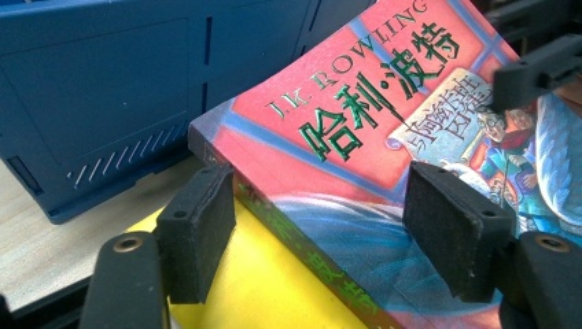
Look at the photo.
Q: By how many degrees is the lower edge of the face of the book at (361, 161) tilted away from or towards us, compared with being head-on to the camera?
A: Towards us by 29 degrees
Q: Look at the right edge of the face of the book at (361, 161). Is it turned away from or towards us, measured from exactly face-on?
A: Away from us
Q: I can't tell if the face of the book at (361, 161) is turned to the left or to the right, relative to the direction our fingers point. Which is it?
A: To the right
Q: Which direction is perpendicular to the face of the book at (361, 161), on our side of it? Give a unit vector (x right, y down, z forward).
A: (0.24, -0.42, -0.87)
